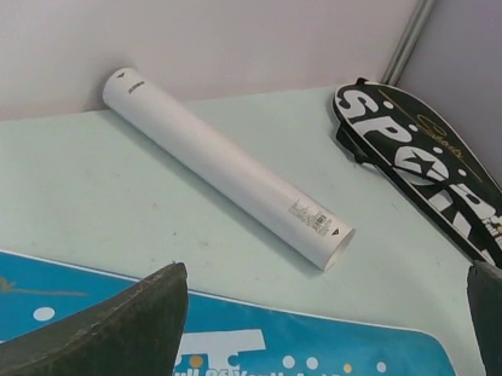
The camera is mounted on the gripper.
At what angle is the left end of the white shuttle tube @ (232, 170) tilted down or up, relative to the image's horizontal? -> 36° up
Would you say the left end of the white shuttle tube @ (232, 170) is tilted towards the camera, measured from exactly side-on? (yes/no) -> No
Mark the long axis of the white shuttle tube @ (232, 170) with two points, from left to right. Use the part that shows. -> (107, 79) and (341, 251)
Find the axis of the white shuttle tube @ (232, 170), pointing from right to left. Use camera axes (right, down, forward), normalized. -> (-0.74, -0.55, 0.38)
